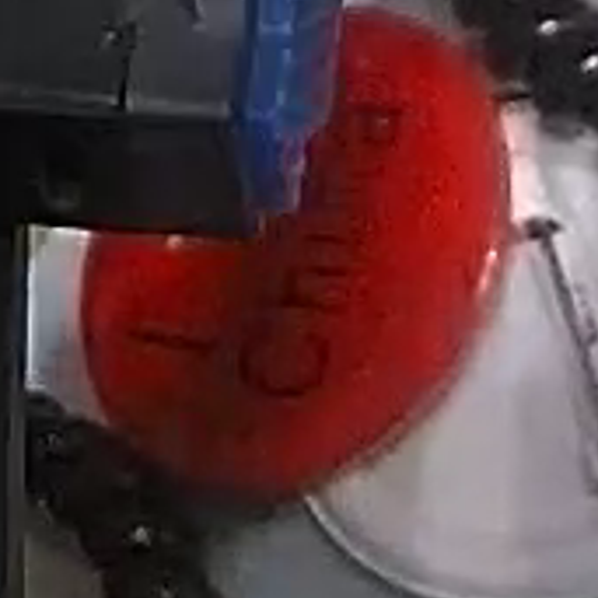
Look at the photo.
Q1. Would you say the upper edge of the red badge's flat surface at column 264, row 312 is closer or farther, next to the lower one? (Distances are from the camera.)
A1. farther

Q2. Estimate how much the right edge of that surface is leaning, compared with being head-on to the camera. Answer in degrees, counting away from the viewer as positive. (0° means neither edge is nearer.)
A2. -43

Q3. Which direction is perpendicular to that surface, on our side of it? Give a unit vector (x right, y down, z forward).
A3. (-0.65, -0.23, -0.72)

